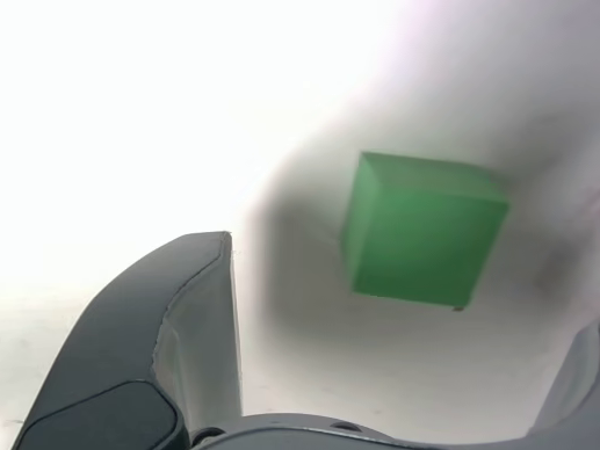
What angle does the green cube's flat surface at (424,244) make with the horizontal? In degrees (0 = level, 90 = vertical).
3°
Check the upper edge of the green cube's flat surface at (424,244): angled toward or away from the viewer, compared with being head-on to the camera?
Toward
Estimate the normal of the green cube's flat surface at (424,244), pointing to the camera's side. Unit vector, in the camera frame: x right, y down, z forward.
(0.04, 0.36, -0.93)
